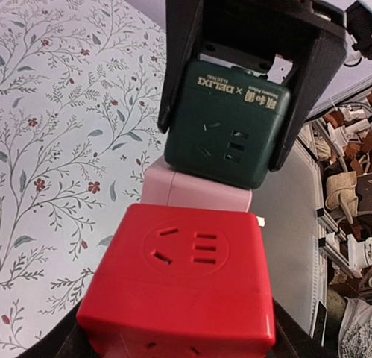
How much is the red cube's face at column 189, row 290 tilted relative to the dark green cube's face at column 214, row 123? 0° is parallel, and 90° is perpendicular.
80°
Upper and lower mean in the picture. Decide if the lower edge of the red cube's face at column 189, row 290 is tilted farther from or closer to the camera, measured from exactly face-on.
closer
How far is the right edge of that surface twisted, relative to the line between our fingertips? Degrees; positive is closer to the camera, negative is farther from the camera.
0
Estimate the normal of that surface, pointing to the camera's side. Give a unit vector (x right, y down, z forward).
[0.03, -0.86, -0.51]
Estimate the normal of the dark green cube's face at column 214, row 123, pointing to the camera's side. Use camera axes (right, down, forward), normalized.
[-0.15, 0.35, -0.93]
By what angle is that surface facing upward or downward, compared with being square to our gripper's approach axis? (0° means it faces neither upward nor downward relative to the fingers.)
up by 5°
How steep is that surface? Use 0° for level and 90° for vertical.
64°
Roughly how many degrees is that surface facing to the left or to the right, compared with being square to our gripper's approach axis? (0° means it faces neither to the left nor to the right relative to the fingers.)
left by 11°
